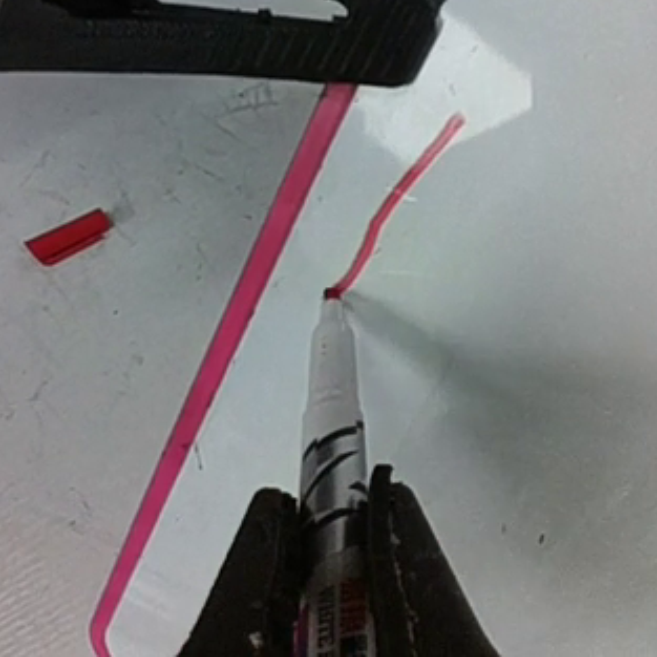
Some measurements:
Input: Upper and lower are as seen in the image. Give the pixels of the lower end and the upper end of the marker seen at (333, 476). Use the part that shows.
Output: (335, 656) and (332, 297)
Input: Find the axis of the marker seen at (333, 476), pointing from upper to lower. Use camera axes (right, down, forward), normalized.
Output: [0.00, 0.58, -0.82]
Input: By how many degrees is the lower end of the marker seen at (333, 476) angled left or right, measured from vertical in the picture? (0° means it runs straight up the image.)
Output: 0°
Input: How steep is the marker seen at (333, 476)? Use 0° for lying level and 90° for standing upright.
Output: 29°
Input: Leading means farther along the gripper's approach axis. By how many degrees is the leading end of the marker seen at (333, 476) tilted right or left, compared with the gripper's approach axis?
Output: 0°
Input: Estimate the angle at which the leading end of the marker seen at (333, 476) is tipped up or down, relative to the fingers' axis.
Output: down by 5°
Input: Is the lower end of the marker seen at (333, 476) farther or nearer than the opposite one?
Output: nearer
